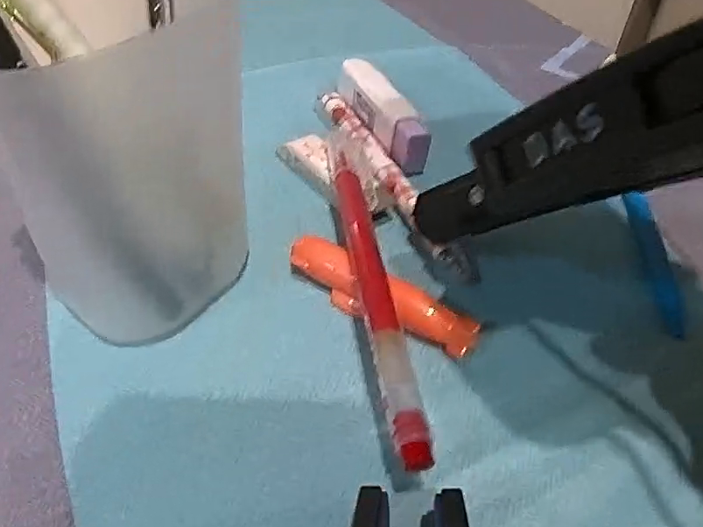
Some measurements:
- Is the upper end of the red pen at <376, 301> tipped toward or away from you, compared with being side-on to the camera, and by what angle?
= 48 deg away from me
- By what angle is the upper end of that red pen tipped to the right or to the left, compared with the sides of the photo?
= 14 deg to the left
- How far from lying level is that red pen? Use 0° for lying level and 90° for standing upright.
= 2 deg
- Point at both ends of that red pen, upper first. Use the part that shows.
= <333, 132> and <420, 471>
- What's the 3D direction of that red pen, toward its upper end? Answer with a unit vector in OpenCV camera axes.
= x=-0.15, y=-0.67, z=0.72
